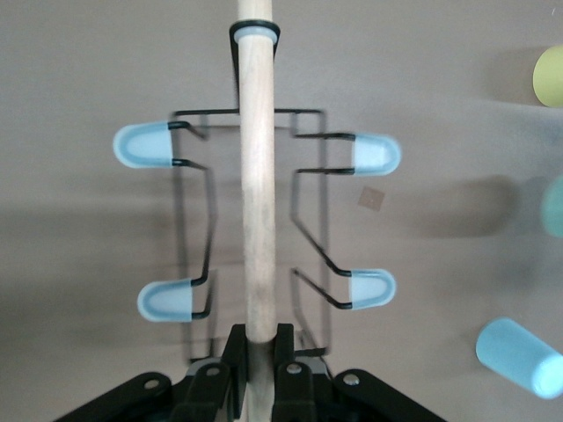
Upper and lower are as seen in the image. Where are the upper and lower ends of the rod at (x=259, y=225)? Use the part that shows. (x=257, y=35) and (x=261, y=421)
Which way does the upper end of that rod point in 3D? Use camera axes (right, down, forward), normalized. (0.00, -0.99, -0.13)
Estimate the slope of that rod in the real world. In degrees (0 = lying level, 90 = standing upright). 1°
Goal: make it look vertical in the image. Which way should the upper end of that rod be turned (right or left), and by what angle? turn it right by 1°
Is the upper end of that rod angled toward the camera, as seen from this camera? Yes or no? yes
